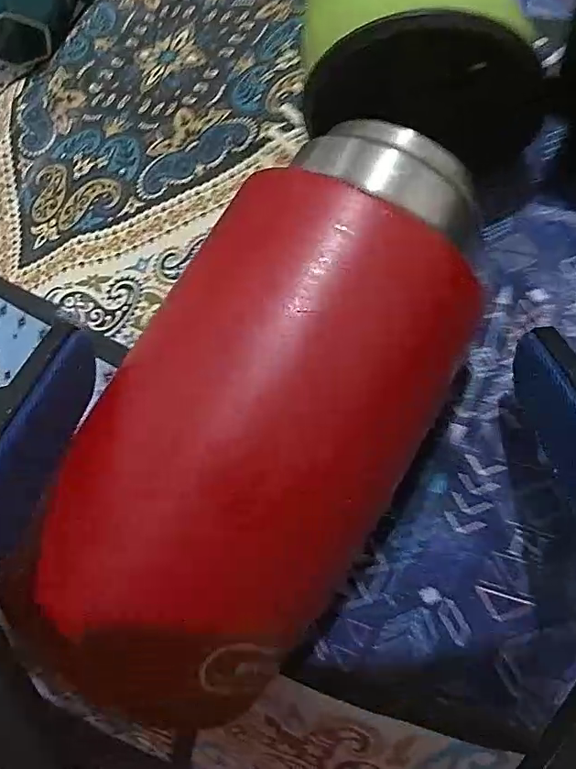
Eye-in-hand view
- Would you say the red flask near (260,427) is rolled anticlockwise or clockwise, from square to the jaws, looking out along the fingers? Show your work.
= Ends: upper (411,130); lower (97,705)
Axis, lower to upper (right, down, forward): [0.46, -0.89, 0.07]
Fingers: [0.02, -0.57, 0.82]
Result: Clockwise.
